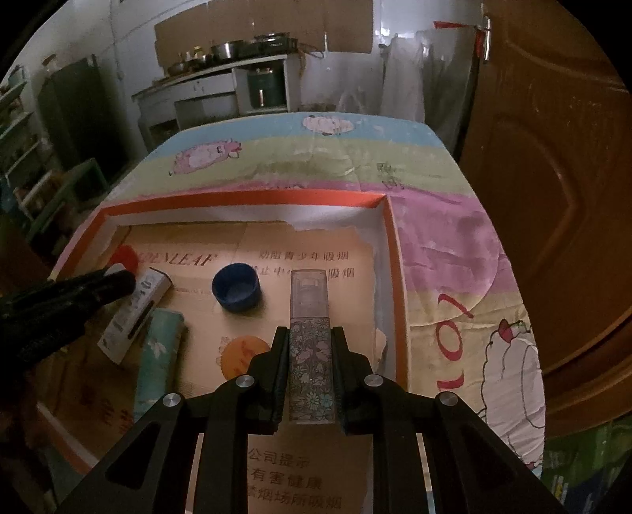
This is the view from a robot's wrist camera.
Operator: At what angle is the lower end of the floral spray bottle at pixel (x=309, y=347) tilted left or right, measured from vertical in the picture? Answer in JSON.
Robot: {"direction": "right", "degrees": 3}
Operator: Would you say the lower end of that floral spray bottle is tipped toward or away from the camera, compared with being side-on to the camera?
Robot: toward
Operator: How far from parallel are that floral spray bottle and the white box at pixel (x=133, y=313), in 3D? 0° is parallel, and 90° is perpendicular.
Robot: 26 degrees
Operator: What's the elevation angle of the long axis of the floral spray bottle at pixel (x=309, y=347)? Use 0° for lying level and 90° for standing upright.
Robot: 1 degree
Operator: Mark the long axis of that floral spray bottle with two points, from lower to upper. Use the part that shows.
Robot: (x=313, y=424) and (x=305, y=269)
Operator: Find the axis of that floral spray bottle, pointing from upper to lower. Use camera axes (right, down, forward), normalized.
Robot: [0.06, 0.75, -0.66]
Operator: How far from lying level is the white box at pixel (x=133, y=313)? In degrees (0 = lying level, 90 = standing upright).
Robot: 3 degrees
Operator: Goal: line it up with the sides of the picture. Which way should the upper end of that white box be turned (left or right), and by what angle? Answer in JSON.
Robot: {"turn": "left", "degrees": 32}
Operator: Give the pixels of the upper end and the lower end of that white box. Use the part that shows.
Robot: (x=162, y=270) and (x=108, y=358)
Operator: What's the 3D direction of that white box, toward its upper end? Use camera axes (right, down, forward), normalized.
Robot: [0.38, -0.74, 0.56]
